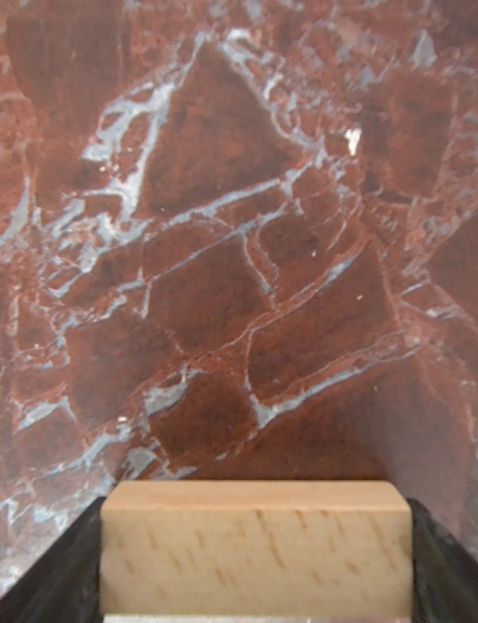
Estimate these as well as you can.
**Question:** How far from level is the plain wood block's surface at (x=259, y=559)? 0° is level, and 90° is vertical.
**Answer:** 6 degrees.

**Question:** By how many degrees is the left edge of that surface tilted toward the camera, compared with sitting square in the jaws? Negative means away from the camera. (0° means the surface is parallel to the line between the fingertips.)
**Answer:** -1

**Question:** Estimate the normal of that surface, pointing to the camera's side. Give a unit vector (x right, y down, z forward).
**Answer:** x=-0.04, y=-0.07, z=-1.00

